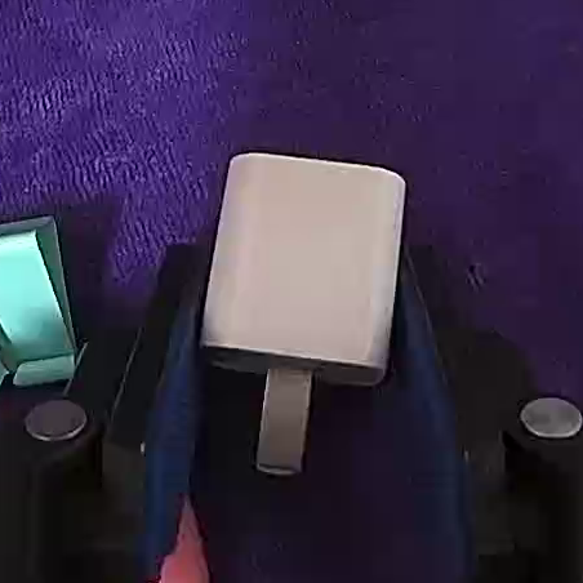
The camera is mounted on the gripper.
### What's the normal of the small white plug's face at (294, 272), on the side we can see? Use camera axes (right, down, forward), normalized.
[0.07, -0.16, -0.99]

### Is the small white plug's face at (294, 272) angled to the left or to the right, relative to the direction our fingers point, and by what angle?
5° right

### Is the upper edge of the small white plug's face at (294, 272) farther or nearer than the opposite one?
Farther

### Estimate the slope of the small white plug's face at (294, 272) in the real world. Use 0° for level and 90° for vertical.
3°

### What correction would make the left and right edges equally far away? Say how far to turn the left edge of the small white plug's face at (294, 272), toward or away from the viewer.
Turn it 4° away from the viewer

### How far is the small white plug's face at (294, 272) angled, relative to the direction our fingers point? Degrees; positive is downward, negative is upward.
-41

